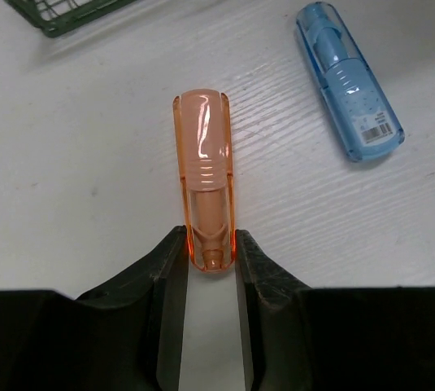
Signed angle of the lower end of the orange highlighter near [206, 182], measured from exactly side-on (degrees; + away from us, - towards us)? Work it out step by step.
Ends: lower [213, 272]; upper [200, 89]
Axis, upper to lower (right, down, forward): [0.08, 1.00, -0.03]
Result: -5
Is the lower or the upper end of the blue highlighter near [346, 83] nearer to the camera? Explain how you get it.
Ends: upper [308, 4]; lower [381, 156]
Axis, lower to upper (right, down, forward): [-0.35, -0.92, 0.17]
Result: lower
